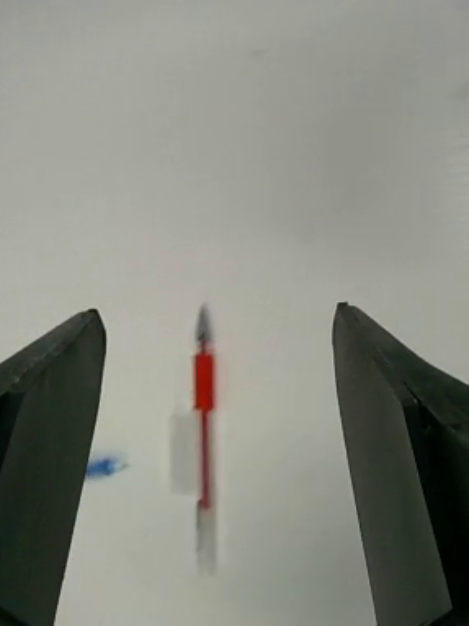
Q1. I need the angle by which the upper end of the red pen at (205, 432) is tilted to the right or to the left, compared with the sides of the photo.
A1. To the left by 1°.

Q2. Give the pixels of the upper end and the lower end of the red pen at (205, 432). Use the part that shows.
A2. (203, 306) and (207, 571)

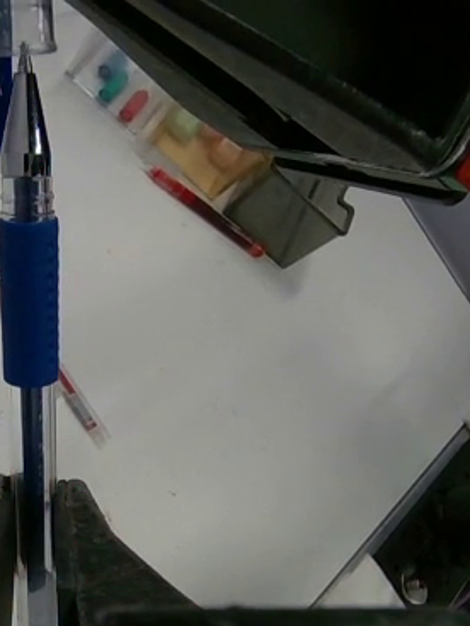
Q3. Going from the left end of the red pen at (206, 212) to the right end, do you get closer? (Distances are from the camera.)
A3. No.

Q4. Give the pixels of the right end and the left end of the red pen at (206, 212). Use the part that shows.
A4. (263, 255) and (148, 168)

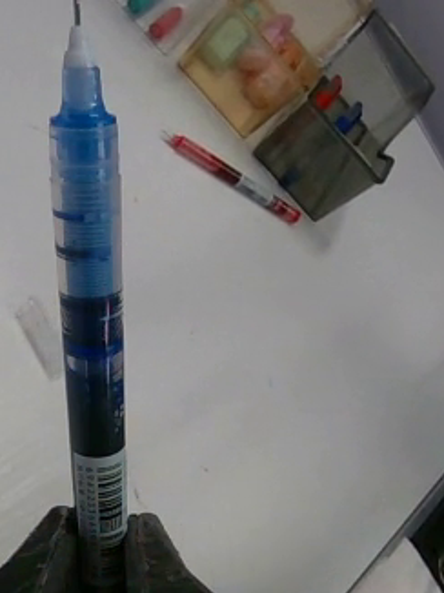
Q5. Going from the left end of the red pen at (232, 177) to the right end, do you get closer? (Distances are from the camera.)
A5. No.

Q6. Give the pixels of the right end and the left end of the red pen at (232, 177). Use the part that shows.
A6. (298, 220) and (164, 133)

